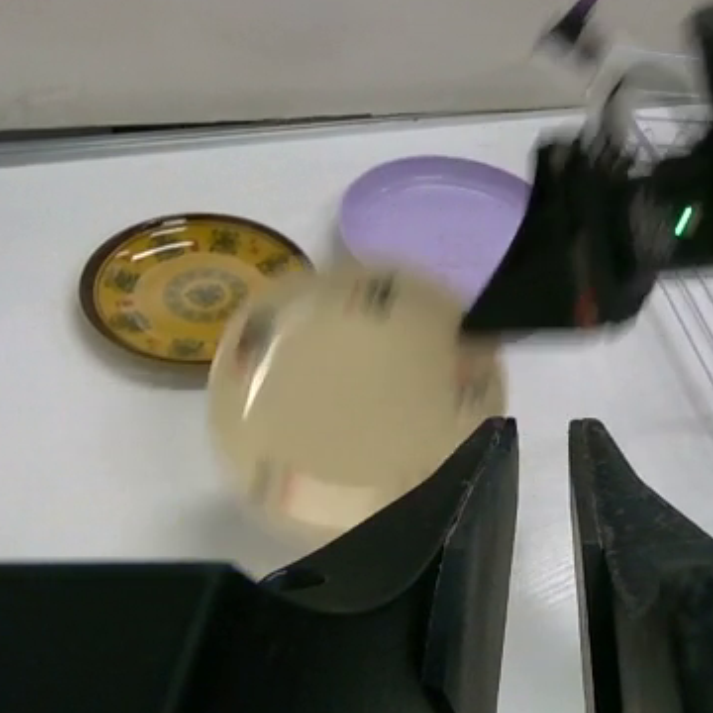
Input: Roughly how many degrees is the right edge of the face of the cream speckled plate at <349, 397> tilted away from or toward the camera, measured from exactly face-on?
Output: Away by 5 deg
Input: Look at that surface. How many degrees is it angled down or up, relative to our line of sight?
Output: Up by 17 deg
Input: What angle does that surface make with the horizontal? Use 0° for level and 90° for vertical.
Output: 21 deg
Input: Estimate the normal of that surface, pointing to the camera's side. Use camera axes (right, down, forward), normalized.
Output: (0.10, -0.33, -0.94)
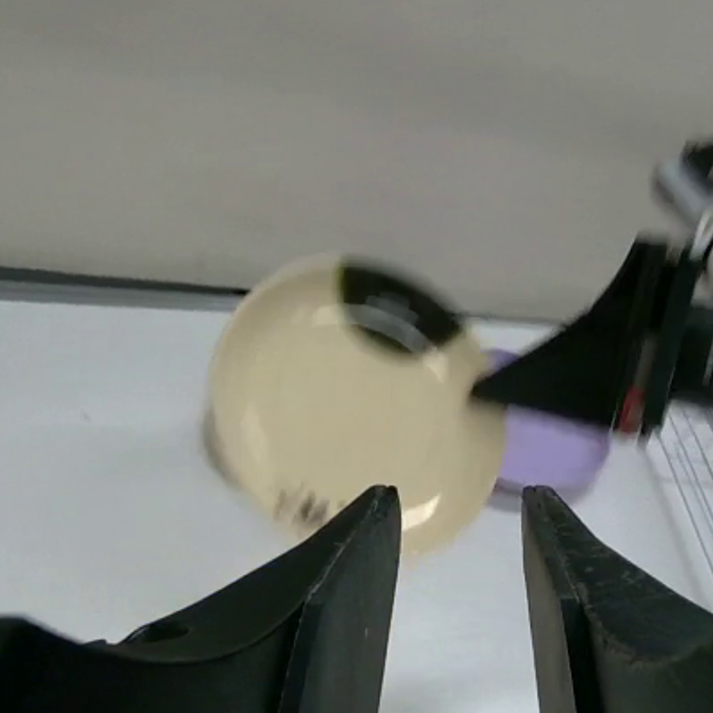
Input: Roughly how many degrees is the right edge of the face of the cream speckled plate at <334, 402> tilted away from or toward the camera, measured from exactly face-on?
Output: Away by 24 deg
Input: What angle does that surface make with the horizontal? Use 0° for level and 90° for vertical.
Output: 31 deg
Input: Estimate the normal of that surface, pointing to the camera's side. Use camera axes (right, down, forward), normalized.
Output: (0.41, -0.36, -0.84)
